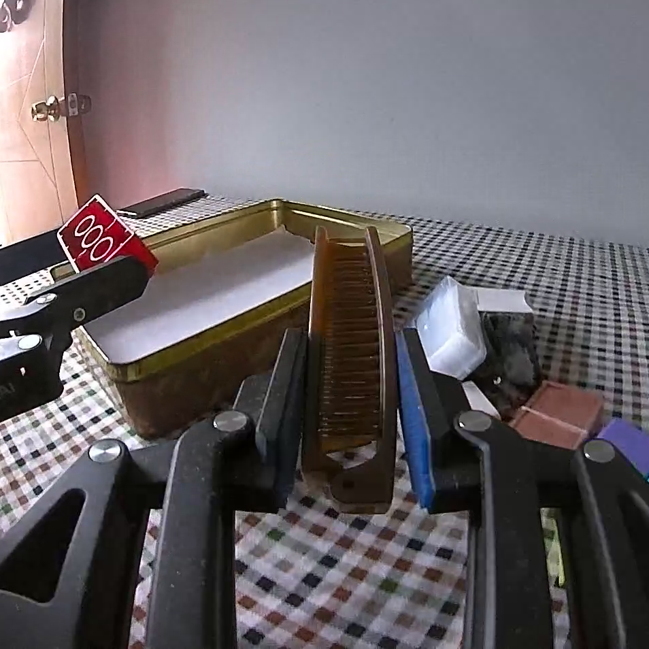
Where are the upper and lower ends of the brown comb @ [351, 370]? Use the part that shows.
[349, 226] and [353, 513]
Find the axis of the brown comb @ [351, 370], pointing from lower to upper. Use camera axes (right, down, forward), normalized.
[0.03, -0.85, 0.53]
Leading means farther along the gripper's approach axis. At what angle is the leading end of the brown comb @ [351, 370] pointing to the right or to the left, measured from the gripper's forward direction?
left by 1°
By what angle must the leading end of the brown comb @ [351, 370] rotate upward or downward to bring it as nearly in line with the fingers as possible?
turn it down by 31°
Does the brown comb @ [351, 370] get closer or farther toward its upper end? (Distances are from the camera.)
farther
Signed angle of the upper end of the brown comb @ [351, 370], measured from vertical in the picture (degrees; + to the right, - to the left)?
-1
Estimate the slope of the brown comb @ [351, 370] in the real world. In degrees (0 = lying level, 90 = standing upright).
27°
